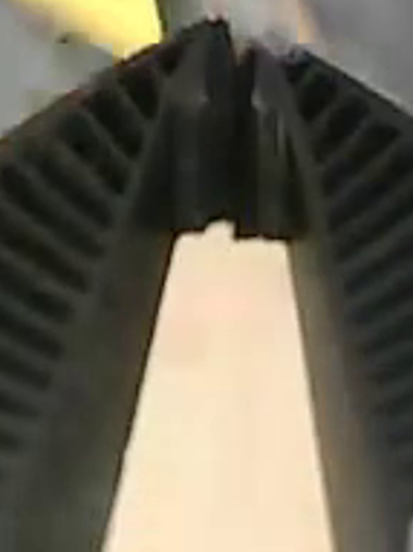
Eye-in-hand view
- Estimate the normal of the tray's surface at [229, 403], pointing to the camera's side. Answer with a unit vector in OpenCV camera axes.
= x=0.02, y=0.26, z=-0.97
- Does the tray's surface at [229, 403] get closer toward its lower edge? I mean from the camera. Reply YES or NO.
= NO
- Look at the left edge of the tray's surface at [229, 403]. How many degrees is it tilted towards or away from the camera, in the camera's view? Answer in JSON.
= {"direction": "towards", "degrees": 2}
